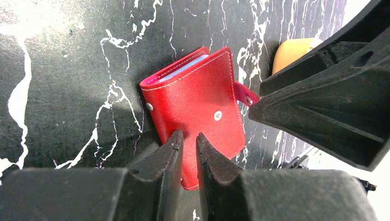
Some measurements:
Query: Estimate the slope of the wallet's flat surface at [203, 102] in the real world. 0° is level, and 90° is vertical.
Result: 10 deg
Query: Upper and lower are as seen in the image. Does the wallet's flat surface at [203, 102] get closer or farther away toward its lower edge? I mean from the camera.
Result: Farther away
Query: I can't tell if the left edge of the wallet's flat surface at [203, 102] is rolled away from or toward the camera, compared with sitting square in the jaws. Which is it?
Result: Toward the camera
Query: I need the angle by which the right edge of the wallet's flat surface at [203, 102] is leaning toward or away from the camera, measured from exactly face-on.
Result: 41 deg away from the camera
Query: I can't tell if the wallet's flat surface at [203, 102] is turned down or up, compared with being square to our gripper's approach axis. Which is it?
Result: Up
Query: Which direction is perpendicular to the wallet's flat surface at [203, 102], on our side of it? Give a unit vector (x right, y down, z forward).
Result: (0.60, 0.28, -0.75)
